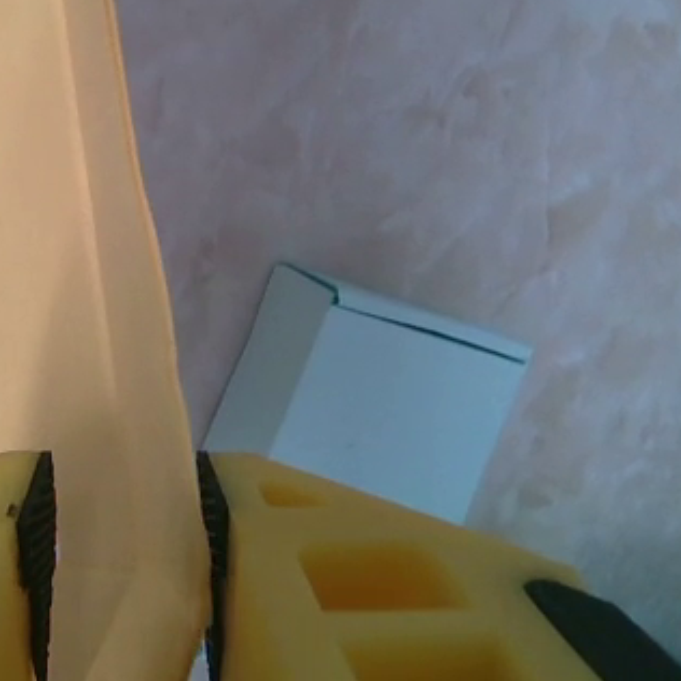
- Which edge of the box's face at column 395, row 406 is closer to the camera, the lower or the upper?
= upper
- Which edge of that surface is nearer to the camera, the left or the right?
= left
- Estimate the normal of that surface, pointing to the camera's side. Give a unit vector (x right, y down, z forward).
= [0.51, 0.32, -0.80]
